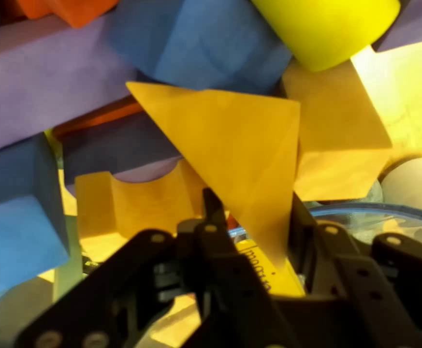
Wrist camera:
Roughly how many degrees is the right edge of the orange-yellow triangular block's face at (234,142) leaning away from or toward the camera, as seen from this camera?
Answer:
2 deg toward
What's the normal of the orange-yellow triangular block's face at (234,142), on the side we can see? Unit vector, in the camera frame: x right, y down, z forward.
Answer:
x=-0.09, y=0.02, z=-1.00
